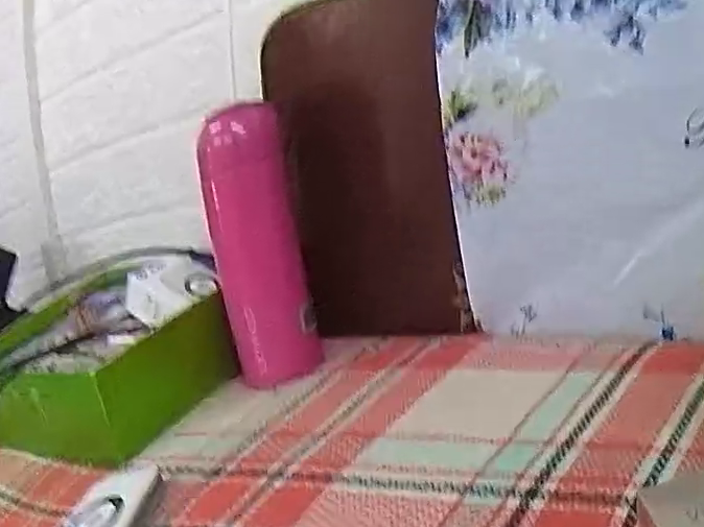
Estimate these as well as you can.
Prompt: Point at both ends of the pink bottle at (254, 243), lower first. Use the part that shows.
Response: (285, 381) and (235, 103)

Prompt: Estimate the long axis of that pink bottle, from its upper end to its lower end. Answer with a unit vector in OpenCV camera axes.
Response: x=0.22, y=0.96, z=0.17

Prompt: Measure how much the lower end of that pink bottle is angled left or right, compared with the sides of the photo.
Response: Right by 10°

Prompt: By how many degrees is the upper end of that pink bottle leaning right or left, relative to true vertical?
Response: Right by 2°

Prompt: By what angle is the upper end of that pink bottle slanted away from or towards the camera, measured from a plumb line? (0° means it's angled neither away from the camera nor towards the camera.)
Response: Away from the camera by 5°

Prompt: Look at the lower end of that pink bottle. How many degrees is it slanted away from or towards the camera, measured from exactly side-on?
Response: Away from the camera by 7°

